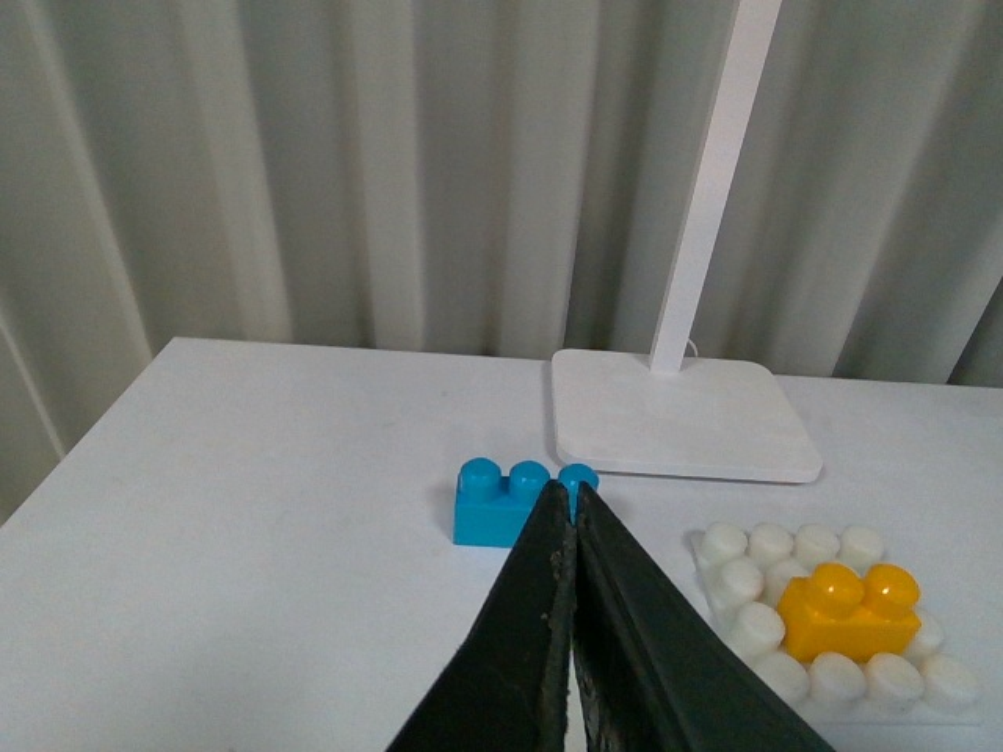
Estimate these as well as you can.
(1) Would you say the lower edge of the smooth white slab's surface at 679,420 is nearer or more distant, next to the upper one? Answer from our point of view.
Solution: nearer
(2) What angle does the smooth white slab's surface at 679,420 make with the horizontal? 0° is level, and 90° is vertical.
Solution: 0°
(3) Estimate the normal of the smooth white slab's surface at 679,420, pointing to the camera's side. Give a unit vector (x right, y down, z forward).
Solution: x=0.06, y=-0.85, z=-0.52
